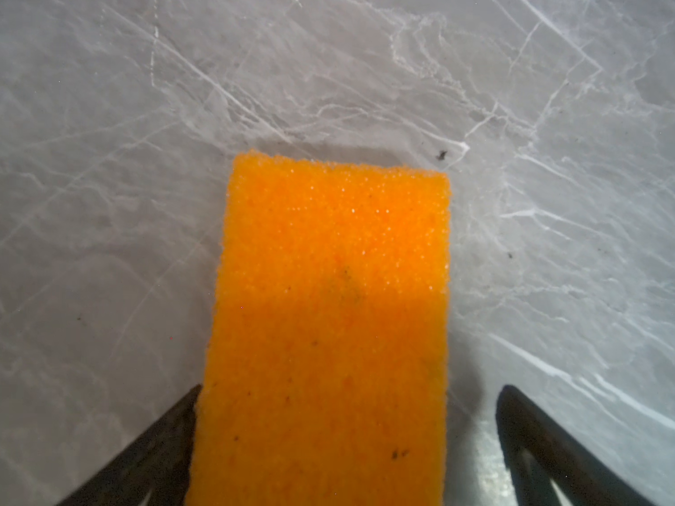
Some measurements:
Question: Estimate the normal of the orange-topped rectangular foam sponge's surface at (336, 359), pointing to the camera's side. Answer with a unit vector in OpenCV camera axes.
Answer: x=0.04, y=-0.15, z=-0.99

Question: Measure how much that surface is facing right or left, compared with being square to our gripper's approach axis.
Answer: right by 7 deg

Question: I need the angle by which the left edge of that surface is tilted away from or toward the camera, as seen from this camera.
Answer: toward the camera by 2 deg

